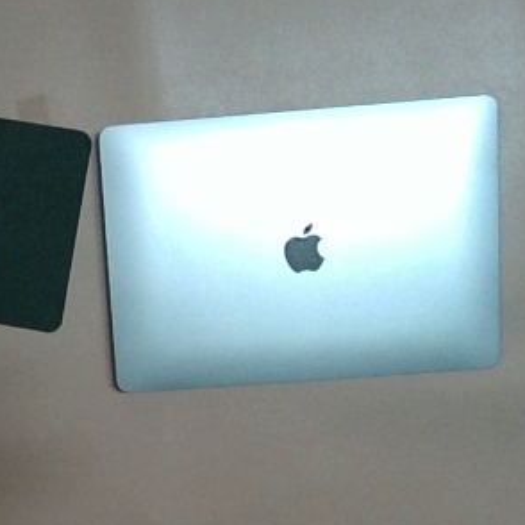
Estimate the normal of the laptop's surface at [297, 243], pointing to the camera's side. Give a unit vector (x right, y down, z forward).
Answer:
(0.24, 0.04, -0.97)
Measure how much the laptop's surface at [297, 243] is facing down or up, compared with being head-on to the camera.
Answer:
1 degree down.
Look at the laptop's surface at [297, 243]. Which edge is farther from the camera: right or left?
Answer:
Right.
